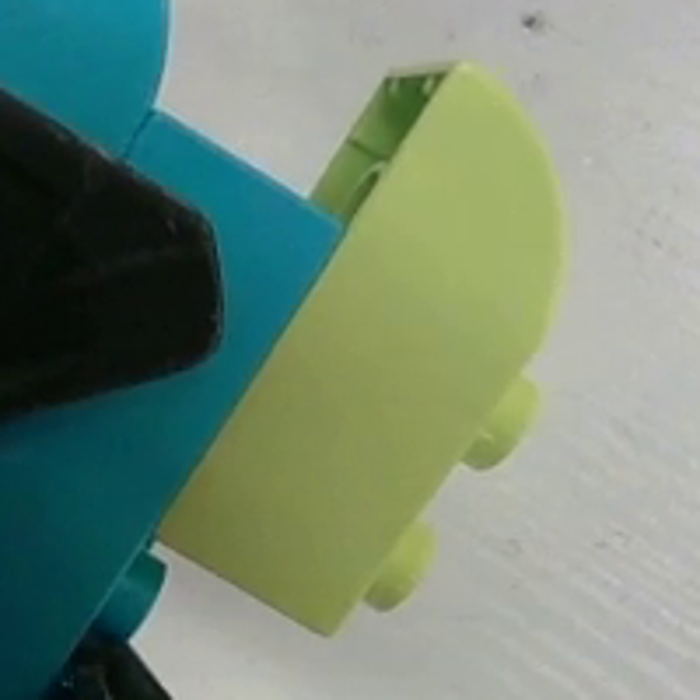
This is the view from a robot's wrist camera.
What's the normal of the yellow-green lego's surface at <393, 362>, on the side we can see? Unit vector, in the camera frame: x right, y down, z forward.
x=0.21, y=0.16, z=-0.97

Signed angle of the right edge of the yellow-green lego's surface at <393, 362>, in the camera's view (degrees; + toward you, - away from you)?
-14

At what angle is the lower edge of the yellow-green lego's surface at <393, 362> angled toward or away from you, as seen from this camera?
Away by 10°.

